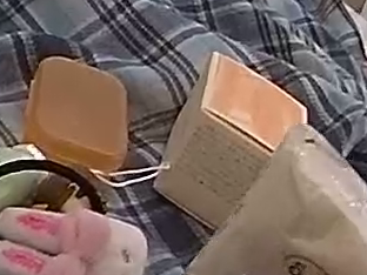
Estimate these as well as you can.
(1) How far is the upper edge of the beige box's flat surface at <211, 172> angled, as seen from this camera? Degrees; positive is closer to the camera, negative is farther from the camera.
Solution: 33
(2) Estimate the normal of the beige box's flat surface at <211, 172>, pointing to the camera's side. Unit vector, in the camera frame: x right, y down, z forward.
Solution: x=-0.17, y=0.50, z=-0.85
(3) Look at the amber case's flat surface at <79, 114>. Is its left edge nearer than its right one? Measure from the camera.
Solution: Yes.
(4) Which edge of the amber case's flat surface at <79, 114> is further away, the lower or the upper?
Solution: Upper.
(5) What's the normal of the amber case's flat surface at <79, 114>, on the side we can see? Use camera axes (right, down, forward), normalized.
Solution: x=0.45, y=-0.73, z=-0.52
